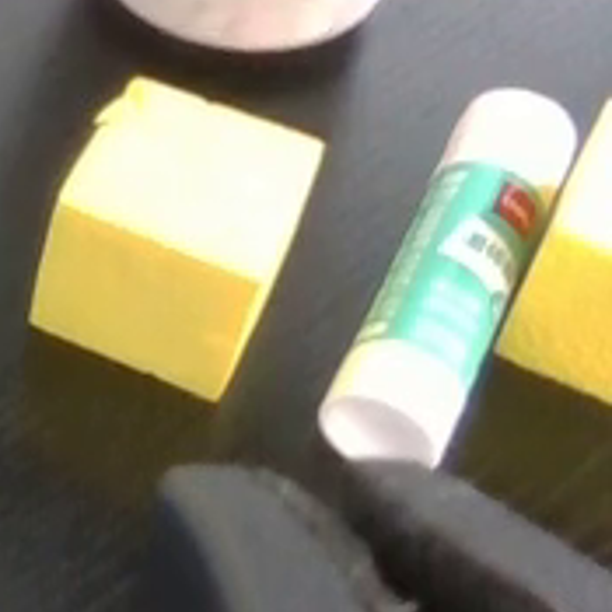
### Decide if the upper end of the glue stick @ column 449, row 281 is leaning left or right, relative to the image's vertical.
Right.

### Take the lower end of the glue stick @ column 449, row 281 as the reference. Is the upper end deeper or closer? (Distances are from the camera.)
Deeper.

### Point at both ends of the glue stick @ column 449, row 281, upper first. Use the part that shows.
column 530, row 92 and column 370, row 467

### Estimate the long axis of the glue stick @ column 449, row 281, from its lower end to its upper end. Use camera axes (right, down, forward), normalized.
x=0.32, y=-0.70, z=0.64

